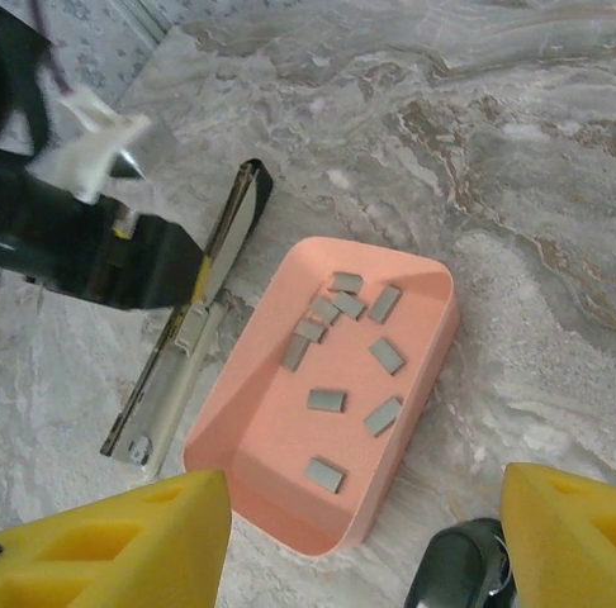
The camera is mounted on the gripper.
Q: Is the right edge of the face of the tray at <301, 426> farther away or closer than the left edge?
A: Closer
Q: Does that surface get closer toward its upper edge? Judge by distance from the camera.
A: No
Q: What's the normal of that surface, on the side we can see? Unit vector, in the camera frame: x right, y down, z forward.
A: x=-0.49, y=-0.43, z=-0.76
